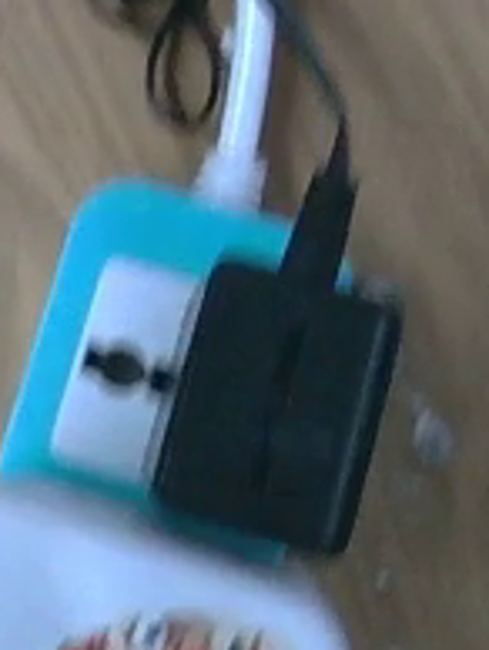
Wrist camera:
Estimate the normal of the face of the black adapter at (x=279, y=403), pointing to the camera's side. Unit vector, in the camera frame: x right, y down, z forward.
[0.00, -0.01, -1.00]
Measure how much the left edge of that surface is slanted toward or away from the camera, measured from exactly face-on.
Toward by 2°.
